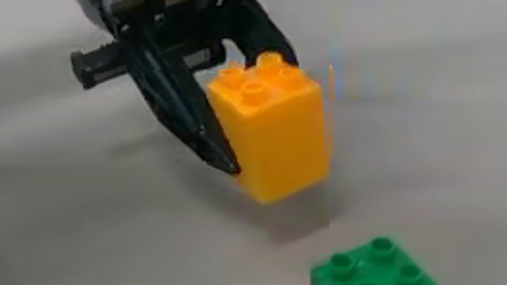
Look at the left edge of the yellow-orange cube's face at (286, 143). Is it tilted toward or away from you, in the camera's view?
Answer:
toward
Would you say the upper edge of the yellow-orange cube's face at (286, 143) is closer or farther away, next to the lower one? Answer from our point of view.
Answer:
closer
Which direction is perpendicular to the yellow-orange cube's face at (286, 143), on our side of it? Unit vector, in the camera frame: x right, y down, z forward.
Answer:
x=0.41, y=0.42, z=-0.81
